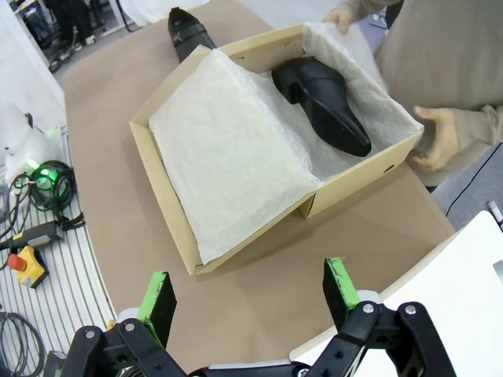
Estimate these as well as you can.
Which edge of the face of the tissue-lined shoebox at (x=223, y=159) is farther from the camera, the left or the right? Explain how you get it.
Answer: Normal (right, down, forward): (-0.55, -0.08, -0.83)
Result: left
